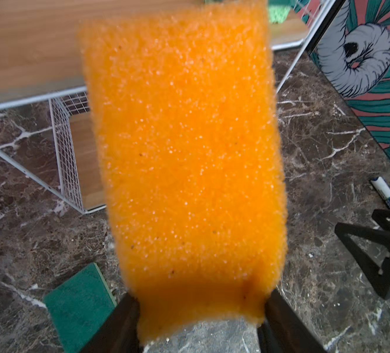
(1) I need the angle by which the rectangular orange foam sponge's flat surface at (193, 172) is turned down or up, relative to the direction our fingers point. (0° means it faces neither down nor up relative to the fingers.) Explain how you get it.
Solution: Normal (right, down, forward): x=0.06, y=0.10, z=-0.99
Fingers: x=0.01, y=-0.47, z=0.88
Result: 23° up.
